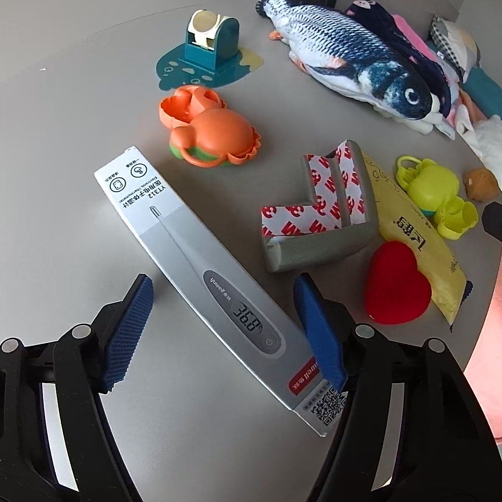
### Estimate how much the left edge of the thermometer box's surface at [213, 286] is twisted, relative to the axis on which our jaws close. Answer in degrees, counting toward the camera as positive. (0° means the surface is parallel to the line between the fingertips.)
4

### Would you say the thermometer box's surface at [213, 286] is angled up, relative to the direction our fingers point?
yes

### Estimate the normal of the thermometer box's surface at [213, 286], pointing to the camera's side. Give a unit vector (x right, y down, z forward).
[0.18, -0.28, -0.94]

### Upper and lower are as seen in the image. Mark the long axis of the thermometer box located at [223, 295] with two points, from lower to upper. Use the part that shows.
[341, 421] and [116, 156]

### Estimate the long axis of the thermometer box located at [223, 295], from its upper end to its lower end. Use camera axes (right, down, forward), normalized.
[0.66, 0.75, -0.09]

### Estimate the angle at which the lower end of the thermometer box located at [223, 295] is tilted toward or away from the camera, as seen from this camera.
3° toward

